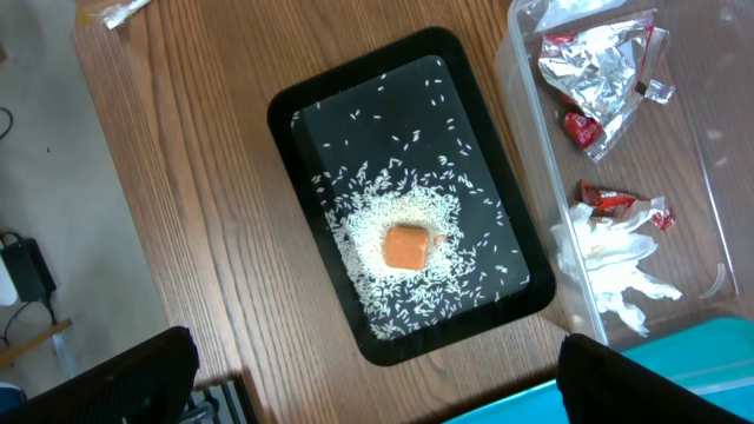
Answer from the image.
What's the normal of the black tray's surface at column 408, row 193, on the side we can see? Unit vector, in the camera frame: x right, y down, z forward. x=-0.08, y=0.03, z=-1.00
